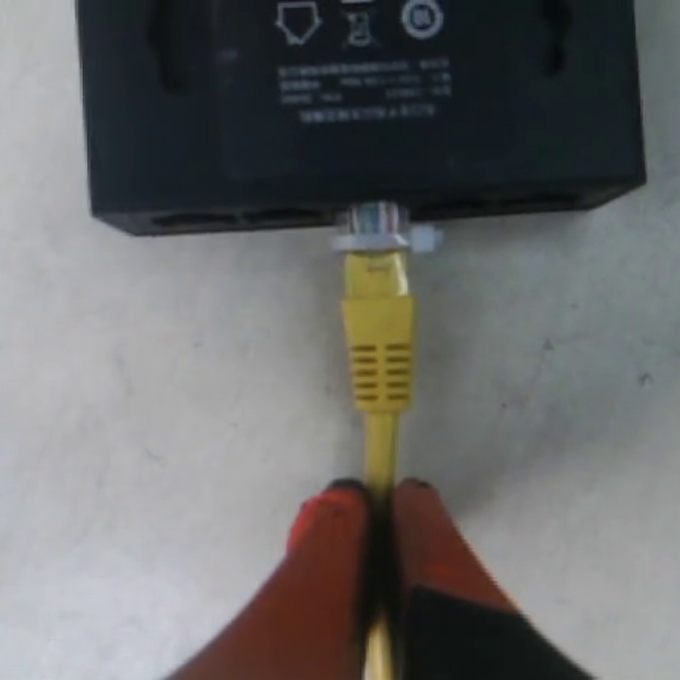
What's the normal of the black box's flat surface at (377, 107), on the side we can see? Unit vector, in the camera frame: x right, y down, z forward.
(0.00, 0.07, -1.00)
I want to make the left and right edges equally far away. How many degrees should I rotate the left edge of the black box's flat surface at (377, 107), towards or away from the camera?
Turn it away from the camera by 3 deg
